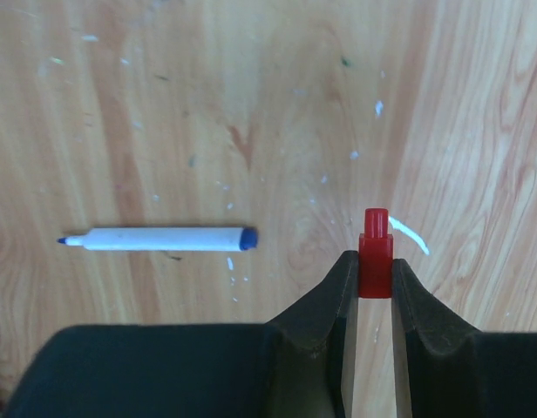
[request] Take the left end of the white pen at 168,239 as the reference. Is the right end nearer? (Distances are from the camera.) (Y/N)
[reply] Y
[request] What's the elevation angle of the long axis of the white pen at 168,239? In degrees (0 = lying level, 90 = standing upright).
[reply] 0°
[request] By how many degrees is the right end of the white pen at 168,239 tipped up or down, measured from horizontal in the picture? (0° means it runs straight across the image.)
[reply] 0°
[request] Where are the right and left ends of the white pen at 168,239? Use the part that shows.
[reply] 257,239 and 58,239
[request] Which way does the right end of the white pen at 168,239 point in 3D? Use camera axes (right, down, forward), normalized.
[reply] (0.96, 0.00, -0.28)
